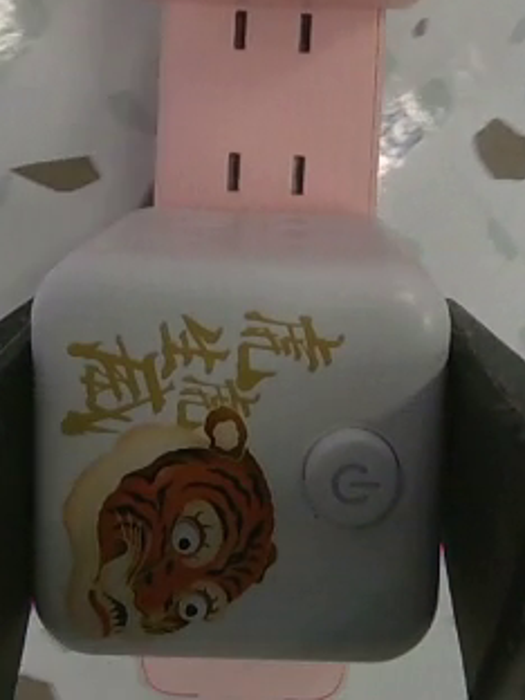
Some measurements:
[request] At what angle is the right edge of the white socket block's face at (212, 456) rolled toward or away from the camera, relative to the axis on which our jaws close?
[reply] 1 degree away from the camera
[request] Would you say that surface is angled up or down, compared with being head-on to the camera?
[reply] down
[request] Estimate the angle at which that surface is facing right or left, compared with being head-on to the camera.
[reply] 4 degrees left
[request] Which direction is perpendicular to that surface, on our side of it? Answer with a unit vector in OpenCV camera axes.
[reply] (0.00, 0.23, -0.97)
